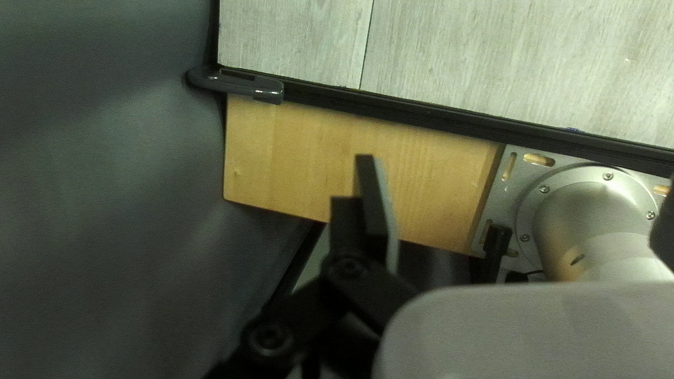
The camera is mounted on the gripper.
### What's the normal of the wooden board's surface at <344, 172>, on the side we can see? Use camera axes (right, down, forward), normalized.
[-0.24, 0.38, -0.89]

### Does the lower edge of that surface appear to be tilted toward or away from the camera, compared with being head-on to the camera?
away from the camera

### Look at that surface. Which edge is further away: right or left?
the left edge

